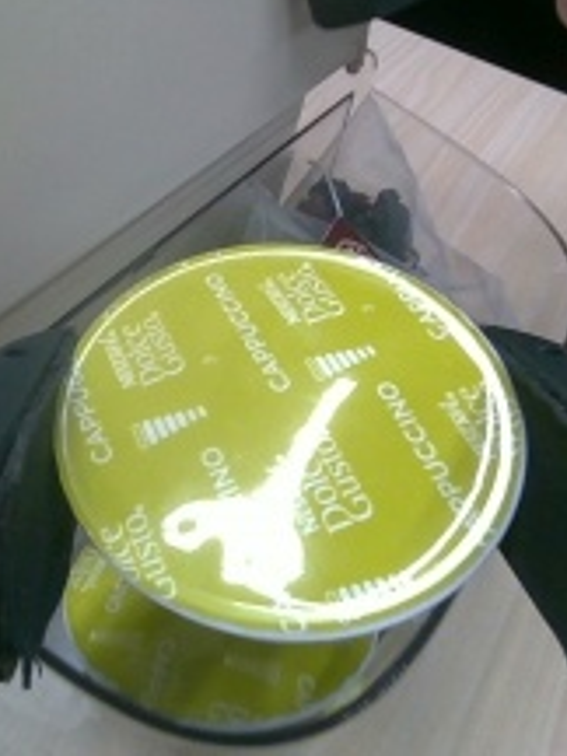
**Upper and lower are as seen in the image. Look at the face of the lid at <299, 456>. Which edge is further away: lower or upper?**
Upper

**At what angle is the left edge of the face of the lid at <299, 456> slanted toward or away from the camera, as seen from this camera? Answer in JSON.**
{"direction": "toward", "degrees": 1}

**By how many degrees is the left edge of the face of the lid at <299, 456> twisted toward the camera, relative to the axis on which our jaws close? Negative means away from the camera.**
-5

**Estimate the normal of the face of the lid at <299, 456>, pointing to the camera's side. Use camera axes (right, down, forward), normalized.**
(-0.01, -0.55, -0.83)

